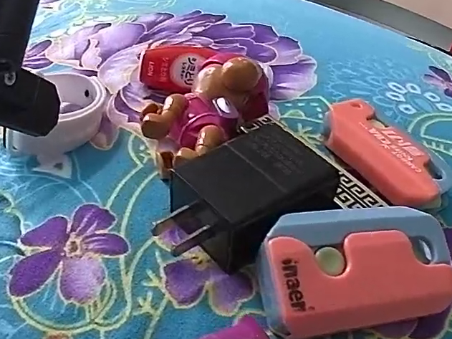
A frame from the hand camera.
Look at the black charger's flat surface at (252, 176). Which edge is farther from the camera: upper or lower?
Upper

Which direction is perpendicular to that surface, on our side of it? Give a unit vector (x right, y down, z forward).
[0.03, -0.75, -0.67]

